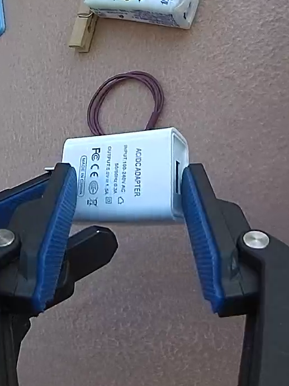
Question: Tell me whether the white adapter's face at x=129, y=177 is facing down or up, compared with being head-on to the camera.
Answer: up

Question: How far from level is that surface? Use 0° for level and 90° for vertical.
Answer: 11 deg

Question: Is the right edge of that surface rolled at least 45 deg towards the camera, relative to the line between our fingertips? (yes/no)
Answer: no

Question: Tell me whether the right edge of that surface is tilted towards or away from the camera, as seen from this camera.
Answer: towards

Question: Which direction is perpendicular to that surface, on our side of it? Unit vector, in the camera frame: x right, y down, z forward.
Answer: (-0.32, -0.18, -0.93)

